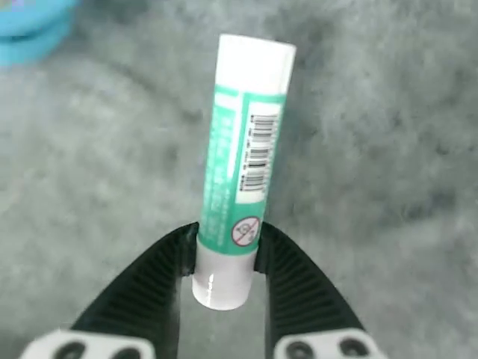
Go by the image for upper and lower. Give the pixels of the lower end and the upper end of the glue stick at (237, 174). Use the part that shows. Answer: (216, 309) and (259, 38)
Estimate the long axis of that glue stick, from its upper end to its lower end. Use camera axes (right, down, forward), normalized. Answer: x=-0.14, y=0.91, z=0.40
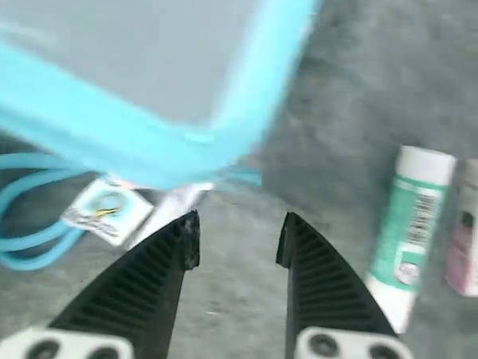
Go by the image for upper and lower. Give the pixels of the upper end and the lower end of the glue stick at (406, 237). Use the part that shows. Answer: (429, 148) and (383, 327)
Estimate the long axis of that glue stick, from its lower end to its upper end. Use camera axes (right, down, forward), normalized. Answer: x=0.15, y=-0.97, z=-0.21
